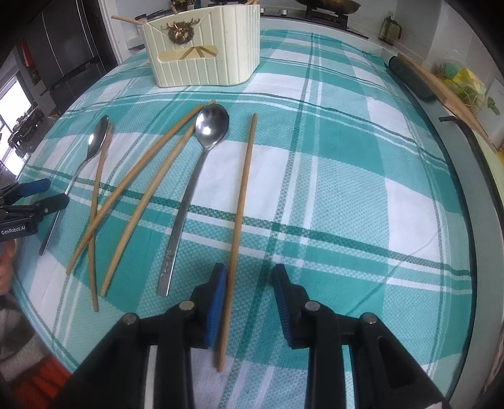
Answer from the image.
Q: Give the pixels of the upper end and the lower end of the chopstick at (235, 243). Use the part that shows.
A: (255, 113) and (219, 372)
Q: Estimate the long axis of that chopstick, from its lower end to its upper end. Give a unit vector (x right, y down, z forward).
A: [0.10, -0.88, 0.47]
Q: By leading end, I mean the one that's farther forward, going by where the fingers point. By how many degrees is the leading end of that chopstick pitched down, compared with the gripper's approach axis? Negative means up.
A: -51
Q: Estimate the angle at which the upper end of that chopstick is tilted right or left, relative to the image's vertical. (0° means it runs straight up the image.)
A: 8 degrees right
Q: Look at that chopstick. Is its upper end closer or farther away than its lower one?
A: farther away
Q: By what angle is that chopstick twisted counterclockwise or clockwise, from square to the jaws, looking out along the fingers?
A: 8 degrees clockwise
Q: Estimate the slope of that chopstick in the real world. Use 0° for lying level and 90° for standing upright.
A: 0 degrees
